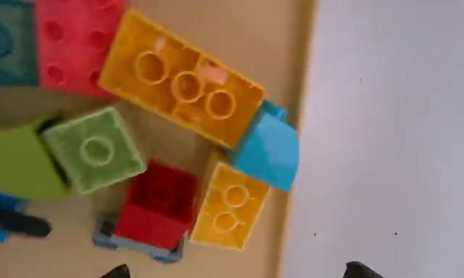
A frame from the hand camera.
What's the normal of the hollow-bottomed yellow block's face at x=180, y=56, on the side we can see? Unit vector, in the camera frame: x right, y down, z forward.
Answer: [0.18, 0.30, -0.94]
